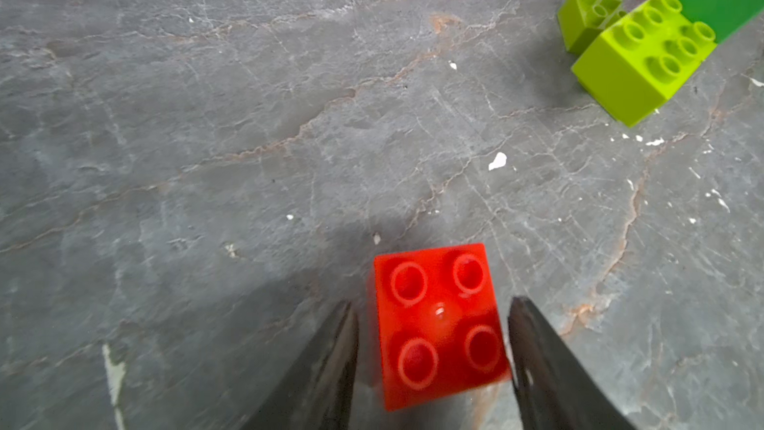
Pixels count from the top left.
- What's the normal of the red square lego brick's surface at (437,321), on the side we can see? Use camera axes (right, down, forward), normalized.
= [-0.01, -0.29, -0.96]
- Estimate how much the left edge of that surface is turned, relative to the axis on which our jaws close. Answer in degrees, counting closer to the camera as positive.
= 7
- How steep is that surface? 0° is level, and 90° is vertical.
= 6 degrees
